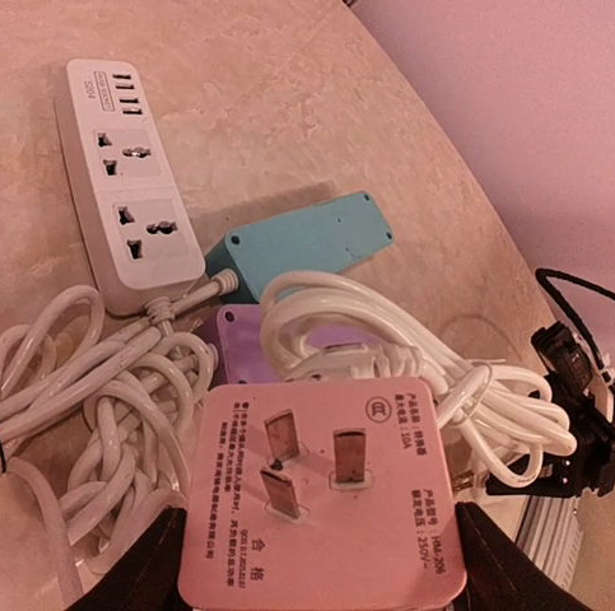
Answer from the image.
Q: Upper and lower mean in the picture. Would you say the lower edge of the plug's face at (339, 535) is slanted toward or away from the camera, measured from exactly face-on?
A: toward
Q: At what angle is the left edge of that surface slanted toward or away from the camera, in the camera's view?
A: 0 degrees
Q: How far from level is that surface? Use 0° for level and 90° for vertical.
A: 46 degrees
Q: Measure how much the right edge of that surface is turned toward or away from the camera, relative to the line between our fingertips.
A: toward by 1 degree
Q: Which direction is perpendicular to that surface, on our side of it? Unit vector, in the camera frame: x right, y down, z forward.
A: x=-0.05, y=-0.73, z=-0.68
